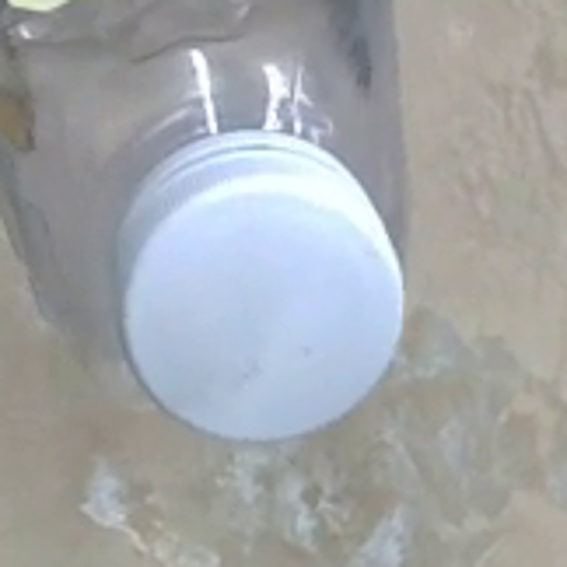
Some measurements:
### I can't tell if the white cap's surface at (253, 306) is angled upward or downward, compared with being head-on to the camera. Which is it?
Downward

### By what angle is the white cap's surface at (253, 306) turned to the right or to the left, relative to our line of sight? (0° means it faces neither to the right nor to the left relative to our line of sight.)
To the right by 7°

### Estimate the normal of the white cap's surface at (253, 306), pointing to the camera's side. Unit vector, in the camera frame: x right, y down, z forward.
(0.14, 0.32, -0.94)

